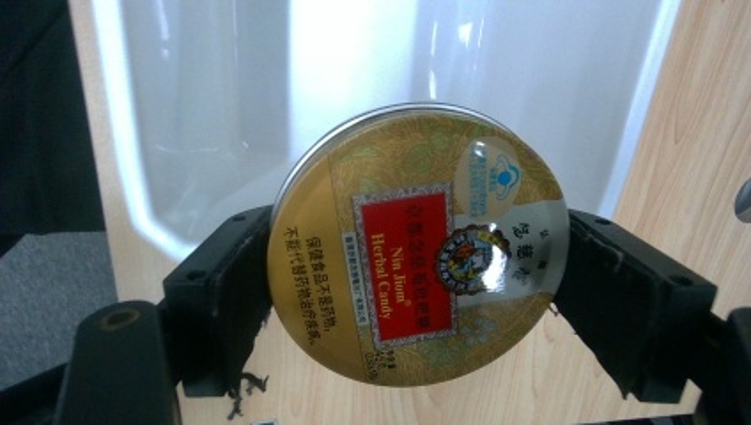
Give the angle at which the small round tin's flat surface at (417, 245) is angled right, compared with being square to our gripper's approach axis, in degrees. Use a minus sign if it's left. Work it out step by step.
Normal (right, down, forward): (0.09, 0.35, -0.93)
Fingers: (-0.01, -0.30, 0.96)
Result: 5
